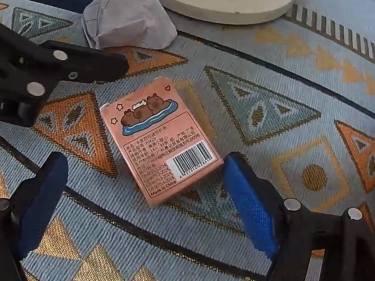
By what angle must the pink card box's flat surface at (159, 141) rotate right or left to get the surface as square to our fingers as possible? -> Turn it right by 9°.
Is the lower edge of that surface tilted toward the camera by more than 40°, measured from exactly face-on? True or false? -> False.
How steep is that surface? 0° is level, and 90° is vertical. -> 1°.
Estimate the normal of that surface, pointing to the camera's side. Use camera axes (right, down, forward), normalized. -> x=0.06, y=-0.30, z=-0.95
